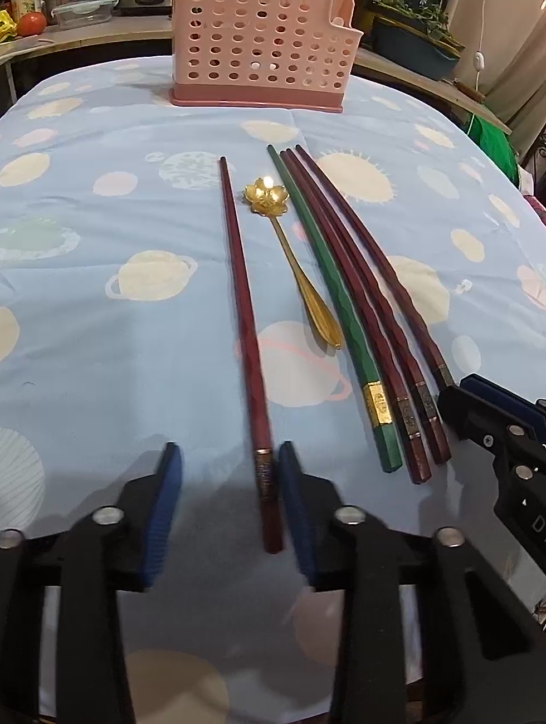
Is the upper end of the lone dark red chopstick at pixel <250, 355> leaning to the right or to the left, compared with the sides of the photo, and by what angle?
Left by 8°
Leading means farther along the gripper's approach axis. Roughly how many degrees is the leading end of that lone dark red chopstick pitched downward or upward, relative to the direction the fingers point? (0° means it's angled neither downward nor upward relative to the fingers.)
Up by 50°
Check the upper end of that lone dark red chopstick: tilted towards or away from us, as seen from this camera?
Away
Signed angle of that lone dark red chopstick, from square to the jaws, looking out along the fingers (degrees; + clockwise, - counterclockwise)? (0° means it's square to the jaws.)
-7
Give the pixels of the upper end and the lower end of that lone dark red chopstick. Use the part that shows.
<221, 157> and <274, 554>
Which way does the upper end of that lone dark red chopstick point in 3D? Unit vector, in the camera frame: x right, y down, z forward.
[-0.15, -0.90, 0.40]
